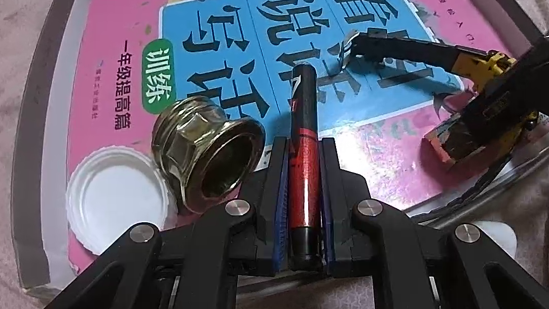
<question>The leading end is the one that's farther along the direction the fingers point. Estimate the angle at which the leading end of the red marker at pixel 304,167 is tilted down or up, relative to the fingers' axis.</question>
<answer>37° up</answer>
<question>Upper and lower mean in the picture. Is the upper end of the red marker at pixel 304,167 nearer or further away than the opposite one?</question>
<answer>further away</answer>
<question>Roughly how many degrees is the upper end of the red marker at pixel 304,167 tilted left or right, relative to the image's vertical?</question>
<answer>1° left</answer>
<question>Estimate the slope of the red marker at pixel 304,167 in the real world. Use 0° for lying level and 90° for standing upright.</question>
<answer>1°</answer>
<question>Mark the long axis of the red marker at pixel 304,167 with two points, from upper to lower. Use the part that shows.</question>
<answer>303,63 and 306,270</answer>
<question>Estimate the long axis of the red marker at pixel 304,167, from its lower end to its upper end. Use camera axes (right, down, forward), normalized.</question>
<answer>[0.04, -0.93, 0.36]</answer>
